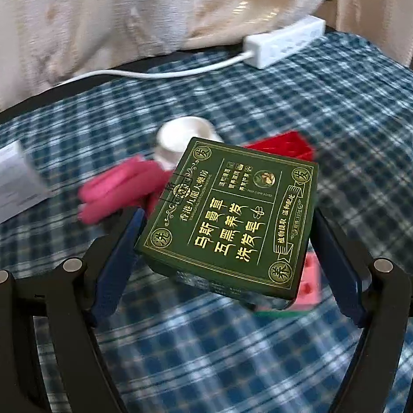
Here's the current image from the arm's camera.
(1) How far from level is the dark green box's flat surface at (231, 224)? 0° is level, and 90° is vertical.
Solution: 5 degrees
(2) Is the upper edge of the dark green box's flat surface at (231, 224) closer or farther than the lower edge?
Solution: farther
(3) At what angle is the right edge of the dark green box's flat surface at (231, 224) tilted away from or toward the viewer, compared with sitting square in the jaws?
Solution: toward the viewer by 3 degrees
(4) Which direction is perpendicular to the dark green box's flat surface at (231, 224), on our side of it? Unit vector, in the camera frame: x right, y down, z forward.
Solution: [-0.09, -0.48, -0.87]
